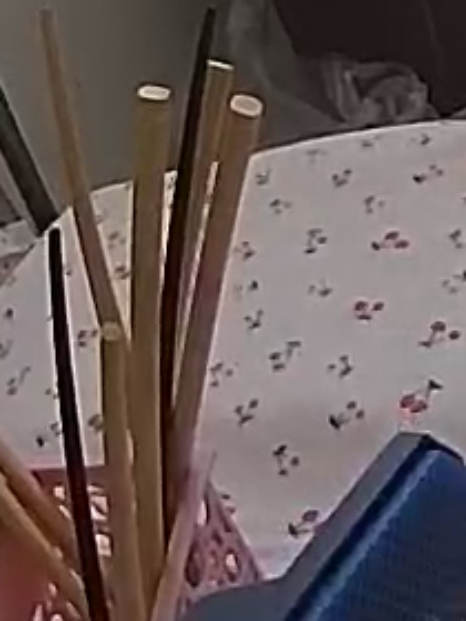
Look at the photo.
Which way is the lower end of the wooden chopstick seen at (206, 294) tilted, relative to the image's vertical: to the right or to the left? Left
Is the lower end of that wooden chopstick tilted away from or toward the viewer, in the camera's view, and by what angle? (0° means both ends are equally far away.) Away by 37 degrees
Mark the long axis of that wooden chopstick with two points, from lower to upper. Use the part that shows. (174, 495) and (248, 94)
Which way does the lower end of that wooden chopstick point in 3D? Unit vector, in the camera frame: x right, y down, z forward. [-0.18, 0.78, 0.60]
